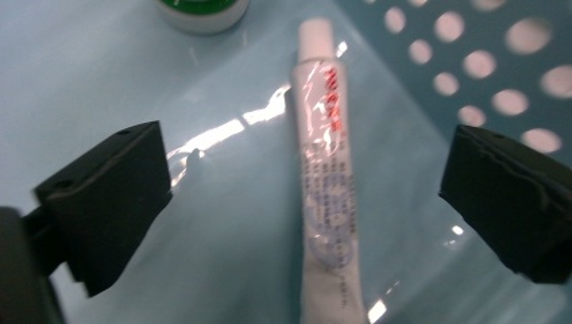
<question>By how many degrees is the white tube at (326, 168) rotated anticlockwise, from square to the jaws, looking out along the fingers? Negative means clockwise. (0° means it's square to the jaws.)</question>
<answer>3</answer>
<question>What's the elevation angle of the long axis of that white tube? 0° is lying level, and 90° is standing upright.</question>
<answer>2°</answer>
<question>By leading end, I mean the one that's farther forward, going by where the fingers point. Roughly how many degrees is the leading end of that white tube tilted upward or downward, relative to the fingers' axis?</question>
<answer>upward by 68°</answer>
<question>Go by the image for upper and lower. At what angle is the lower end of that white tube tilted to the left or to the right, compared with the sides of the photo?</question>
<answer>to the right by 4°</answer>
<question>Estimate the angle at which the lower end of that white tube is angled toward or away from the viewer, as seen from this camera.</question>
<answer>toward the viewer by 3°</answer>
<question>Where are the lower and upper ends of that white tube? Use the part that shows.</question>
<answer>(335, 323) and (316, 19)</answer>
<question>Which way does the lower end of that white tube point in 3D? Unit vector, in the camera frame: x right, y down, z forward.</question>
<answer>[0.05, 1.00, -0.07]</answer>
